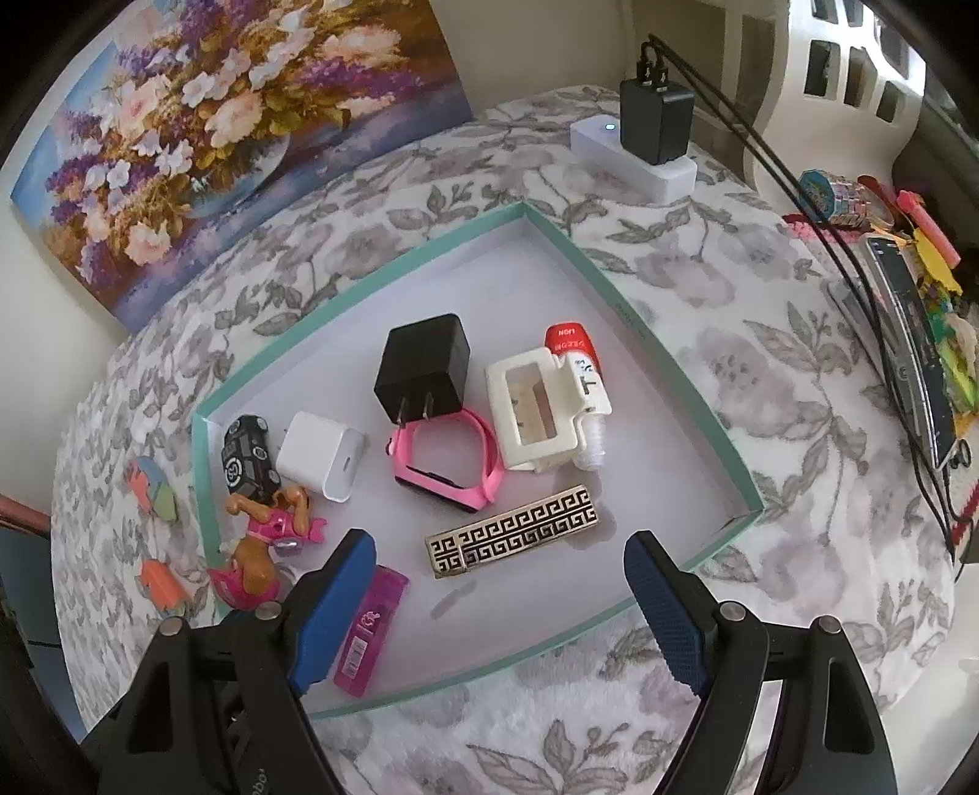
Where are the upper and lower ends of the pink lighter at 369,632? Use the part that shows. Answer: 396,571 and 344,692
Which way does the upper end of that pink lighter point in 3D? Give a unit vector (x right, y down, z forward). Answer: (0.41, -0.87, 0.28)
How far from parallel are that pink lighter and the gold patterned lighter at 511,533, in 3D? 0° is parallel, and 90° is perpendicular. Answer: 46°.
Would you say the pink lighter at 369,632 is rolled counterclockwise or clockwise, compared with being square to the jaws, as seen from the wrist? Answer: Clockwise.
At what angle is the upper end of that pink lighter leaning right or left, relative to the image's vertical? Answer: Right by 23°.
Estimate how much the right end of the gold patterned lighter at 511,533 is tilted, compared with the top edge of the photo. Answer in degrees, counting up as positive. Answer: 20
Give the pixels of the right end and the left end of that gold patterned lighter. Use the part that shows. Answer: 593,502 and 429,562
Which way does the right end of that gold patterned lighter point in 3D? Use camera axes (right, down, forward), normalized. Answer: (0.93, -0.37, -0.02)
